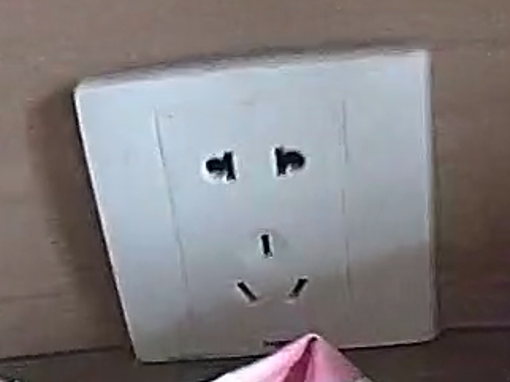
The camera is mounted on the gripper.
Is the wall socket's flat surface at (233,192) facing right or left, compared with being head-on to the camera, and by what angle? 8° left
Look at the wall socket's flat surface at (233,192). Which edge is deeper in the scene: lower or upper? Lower
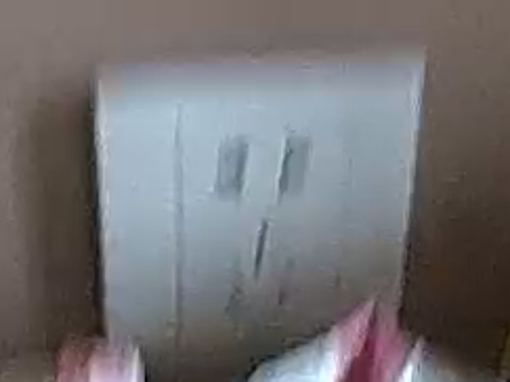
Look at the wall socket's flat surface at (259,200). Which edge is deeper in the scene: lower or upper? Lower
